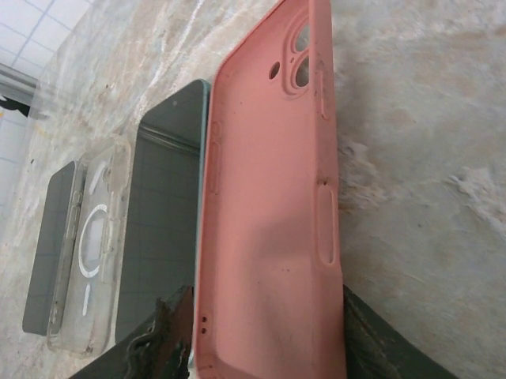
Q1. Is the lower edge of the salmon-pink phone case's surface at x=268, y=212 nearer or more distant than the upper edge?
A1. nearer

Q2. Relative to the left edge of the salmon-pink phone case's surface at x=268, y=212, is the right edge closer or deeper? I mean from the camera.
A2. closer

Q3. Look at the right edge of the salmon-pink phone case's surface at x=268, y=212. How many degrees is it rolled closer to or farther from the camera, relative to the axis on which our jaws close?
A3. closer by 48°

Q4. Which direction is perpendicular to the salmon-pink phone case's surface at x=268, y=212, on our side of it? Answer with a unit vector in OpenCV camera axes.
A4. [-0.76, -0.19, -0.62]

